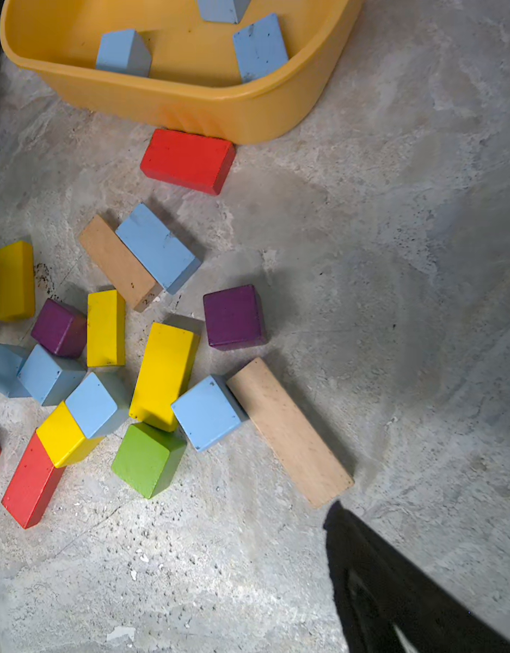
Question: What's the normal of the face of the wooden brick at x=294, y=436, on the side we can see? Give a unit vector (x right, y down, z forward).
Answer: (-0.15, -0.13, -0.98)

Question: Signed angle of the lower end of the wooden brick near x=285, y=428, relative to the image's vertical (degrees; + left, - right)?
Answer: -34

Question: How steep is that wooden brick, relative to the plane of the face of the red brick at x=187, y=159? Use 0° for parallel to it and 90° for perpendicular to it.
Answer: 1°

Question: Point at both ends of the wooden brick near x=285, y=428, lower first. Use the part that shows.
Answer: x=333, y=498 and x=244, y=367

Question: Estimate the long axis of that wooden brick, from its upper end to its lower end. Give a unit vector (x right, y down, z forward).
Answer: (0.58, 0.79, -0.19)

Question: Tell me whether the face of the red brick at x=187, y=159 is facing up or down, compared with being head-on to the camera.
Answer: Up

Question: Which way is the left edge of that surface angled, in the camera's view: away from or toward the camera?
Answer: Away

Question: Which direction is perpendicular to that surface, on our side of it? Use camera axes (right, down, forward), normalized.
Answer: (-0.18, -0.09, -0.98)

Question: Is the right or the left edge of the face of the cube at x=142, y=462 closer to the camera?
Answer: Right

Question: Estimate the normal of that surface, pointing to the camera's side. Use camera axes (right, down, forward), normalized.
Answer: (-0.13, -0.16, -0.98)

